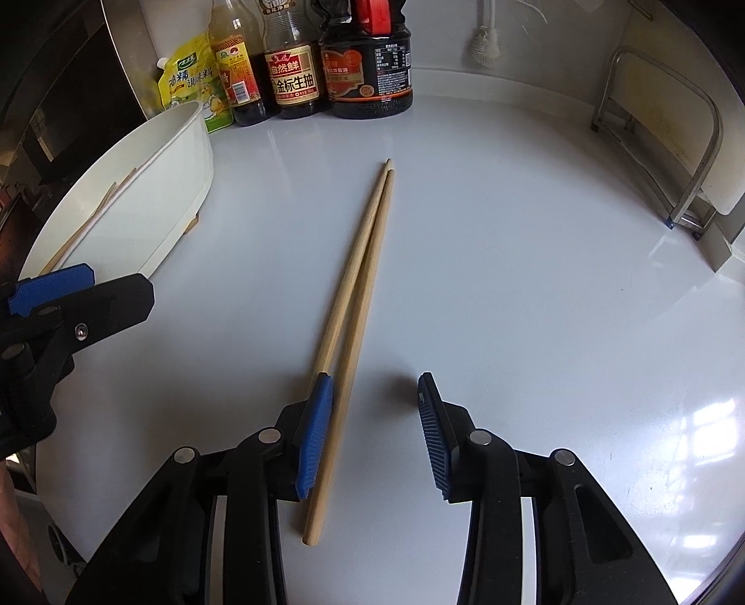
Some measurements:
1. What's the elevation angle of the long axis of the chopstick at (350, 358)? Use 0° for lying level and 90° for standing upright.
1°
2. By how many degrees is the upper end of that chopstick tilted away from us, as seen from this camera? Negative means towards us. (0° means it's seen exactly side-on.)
27
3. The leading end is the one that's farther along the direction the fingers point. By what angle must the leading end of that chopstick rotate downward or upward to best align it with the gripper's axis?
turn it 49° down
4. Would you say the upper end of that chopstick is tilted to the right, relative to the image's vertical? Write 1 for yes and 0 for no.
1
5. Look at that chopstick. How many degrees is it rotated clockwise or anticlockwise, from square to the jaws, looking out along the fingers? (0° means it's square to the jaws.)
13° clockwise
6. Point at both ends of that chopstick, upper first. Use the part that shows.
(393, 170) and (312, 546)
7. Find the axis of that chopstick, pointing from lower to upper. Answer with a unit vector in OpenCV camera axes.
x=0.18, y=-0.86, z=0.47
